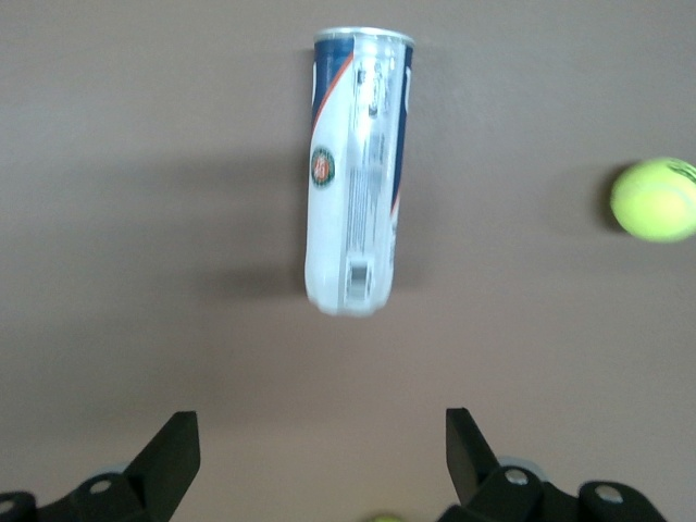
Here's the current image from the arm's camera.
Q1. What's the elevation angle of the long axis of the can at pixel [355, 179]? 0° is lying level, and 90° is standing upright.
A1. 1 degree

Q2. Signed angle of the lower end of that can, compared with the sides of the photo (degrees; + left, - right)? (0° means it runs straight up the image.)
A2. 3

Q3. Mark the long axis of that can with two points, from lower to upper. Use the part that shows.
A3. [349, 315] and [362, 27]

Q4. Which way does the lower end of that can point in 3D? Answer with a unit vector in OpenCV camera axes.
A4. x=-0.04, y=0.96, z=0.27

